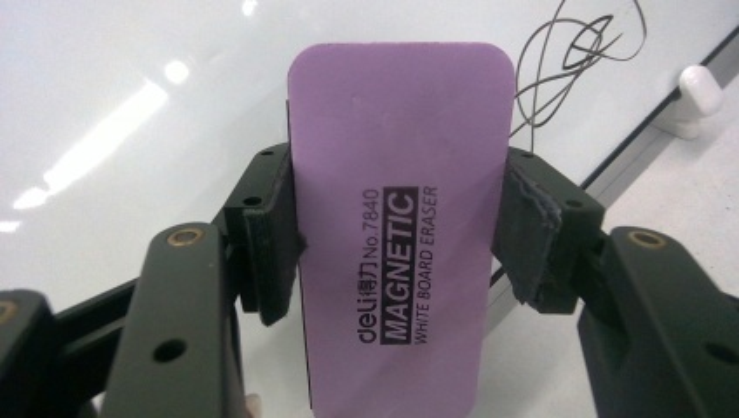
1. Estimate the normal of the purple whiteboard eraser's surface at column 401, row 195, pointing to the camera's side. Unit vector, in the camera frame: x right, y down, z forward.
(0.03, 0.25, -0.97)
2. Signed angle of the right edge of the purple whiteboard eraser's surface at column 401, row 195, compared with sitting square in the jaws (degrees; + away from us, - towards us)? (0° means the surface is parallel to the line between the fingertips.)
2
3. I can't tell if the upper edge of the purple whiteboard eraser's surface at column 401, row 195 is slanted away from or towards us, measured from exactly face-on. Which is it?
Towards us
